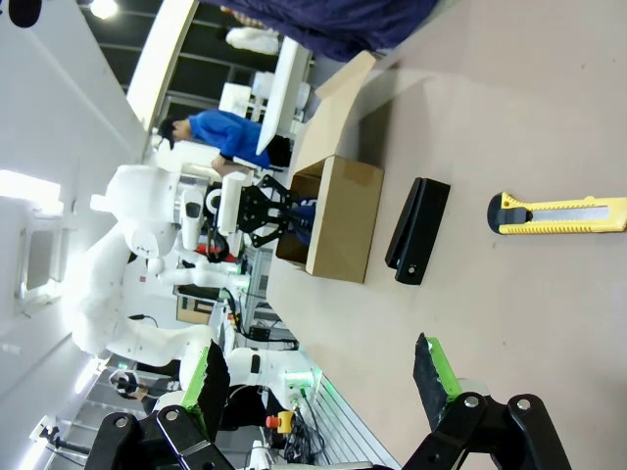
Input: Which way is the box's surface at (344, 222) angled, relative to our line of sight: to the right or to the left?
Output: To the right
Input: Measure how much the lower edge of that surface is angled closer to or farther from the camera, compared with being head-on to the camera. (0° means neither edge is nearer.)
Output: 1° farther from the camera
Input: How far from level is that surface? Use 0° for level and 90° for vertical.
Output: 89°
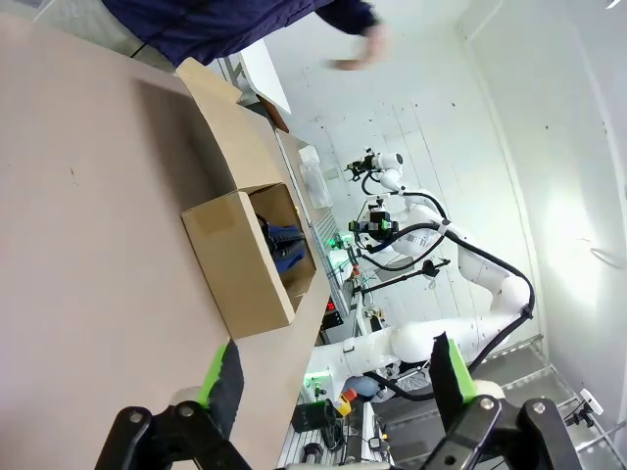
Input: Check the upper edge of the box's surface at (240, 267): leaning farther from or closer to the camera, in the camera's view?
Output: Closer to the camera
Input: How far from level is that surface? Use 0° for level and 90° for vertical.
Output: 89°
